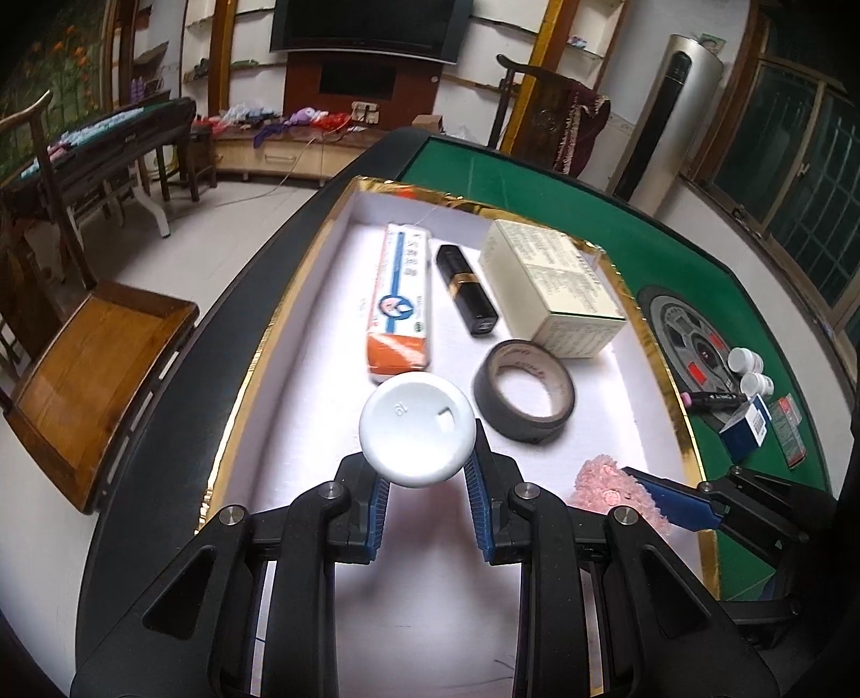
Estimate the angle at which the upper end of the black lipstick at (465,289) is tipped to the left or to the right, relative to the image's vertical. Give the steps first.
Ends: upper (442,245); lower (487,334)
Result: 26° left

